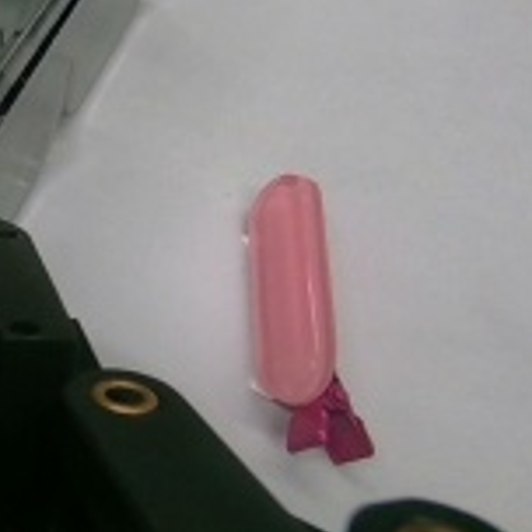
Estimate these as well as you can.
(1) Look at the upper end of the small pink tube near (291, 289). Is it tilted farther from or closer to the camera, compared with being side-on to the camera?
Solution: farther from the camera
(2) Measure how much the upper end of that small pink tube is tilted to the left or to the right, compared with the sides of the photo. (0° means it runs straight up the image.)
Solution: to the left by 4 degrees
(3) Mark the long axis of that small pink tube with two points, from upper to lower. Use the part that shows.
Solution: (283, 176) and (298, 404)
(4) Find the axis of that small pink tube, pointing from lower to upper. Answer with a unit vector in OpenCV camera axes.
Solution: (-0.04, -0.87, 0.48)
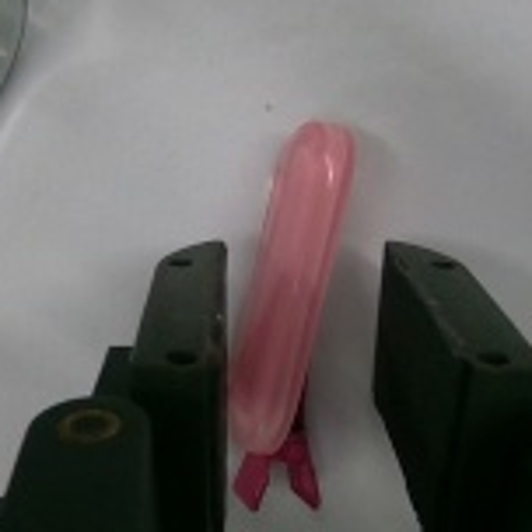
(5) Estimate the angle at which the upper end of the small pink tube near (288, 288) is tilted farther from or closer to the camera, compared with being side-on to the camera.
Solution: closer to the camera by 1 degree
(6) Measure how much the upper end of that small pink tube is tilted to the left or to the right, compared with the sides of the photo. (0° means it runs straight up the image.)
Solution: to the right by 12 degrees
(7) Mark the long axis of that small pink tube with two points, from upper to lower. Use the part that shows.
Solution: (324, 122) and (252, 453)
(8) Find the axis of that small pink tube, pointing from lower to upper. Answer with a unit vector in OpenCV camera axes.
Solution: (0.21, -0.98, 0.01)
